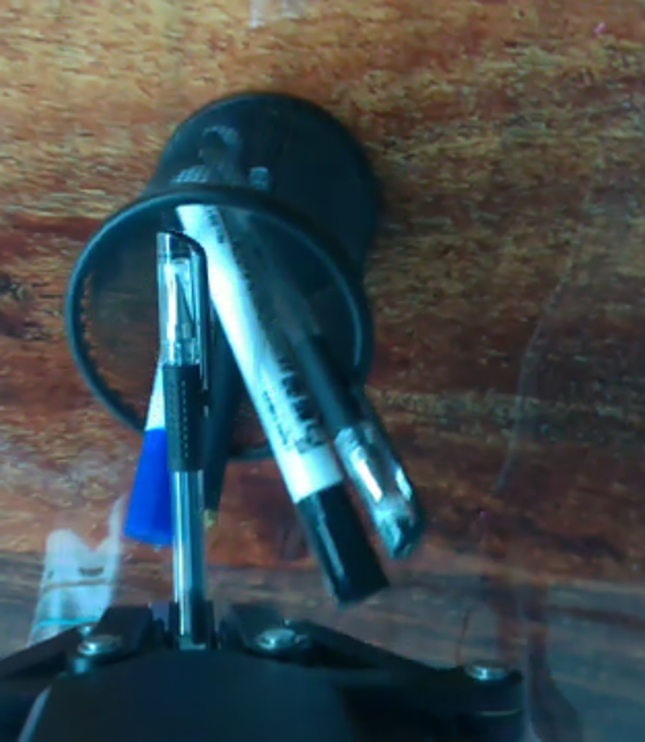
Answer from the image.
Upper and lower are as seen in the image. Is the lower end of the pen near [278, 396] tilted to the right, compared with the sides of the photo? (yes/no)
Yes.
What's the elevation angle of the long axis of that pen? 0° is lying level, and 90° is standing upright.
40 degrees.
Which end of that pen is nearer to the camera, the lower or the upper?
Lower.
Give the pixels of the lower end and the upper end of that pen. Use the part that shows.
[365, 597] and [193, 201]
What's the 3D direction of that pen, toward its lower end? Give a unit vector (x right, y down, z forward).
(0.40, 0.88, -0.24)
